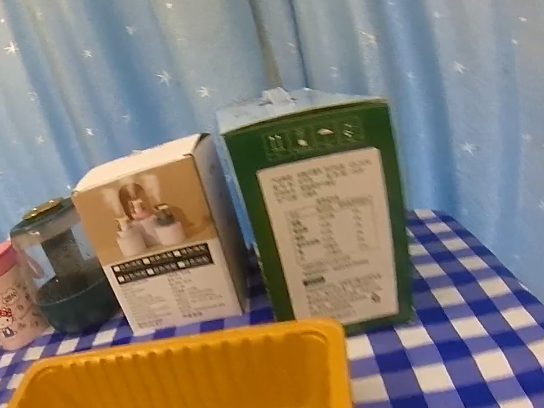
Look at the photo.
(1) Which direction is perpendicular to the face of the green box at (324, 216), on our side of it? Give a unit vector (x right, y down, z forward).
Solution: x=0.11, y=0.29, z=-0.95
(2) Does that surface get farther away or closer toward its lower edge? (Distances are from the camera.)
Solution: Farther away
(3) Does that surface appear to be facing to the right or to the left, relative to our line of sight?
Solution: Right
